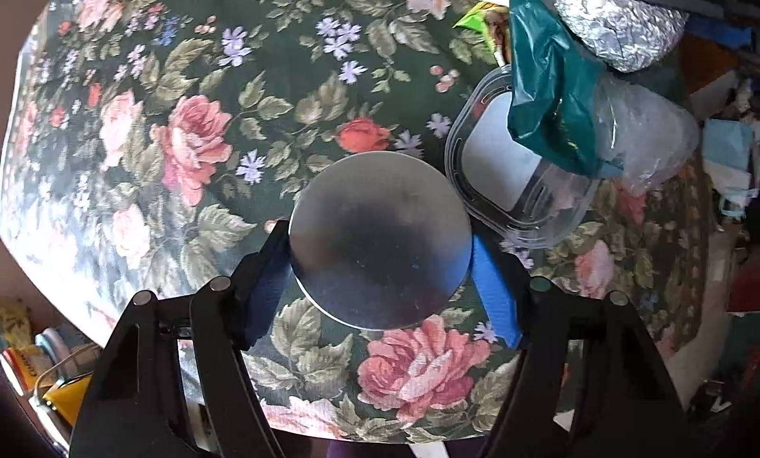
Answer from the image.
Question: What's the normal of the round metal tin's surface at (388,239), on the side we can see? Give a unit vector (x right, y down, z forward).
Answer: [0.02, 0.01, -1.00]

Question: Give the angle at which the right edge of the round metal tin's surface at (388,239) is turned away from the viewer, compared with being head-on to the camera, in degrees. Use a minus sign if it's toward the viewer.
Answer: 3

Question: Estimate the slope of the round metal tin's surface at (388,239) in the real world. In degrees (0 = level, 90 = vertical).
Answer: 2°

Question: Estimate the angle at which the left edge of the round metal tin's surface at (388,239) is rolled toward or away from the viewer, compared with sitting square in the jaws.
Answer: 0°

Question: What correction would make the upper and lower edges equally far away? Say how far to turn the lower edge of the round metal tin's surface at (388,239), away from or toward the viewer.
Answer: turn it 3° toward the viewer

